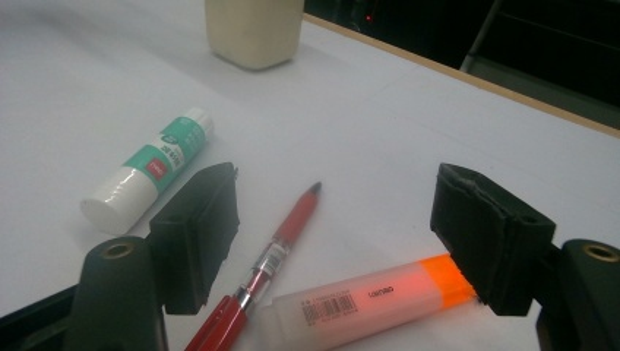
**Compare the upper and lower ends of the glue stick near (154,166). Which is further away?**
Upper.

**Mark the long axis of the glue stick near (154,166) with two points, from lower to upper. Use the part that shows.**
(96,227) and (204,112)

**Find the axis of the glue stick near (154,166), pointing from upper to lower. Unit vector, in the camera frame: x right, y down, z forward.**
(-0.21, 0.63, -0.74)

